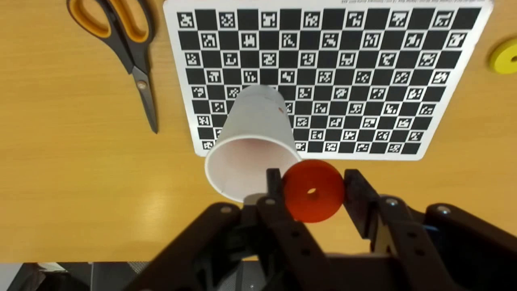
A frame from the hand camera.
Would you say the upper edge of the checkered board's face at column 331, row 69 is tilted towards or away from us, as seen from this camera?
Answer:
towards
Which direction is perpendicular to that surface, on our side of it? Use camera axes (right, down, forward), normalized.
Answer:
[-0.05, 0.66, -0.75]
